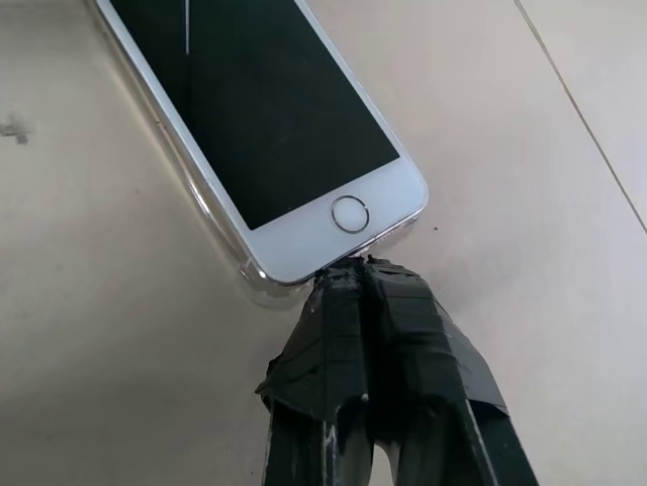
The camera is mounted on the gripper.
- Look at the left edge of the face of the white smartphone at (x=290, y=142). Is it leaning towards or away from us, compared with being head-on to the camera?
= towards
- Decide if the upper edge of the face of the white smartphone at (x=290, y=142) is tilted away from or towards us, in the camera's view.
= away
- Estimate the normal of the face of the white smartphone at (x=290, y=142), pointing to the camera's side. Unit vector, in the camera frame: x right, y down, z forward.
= x=0.35, y=-0.27, z=-0.90
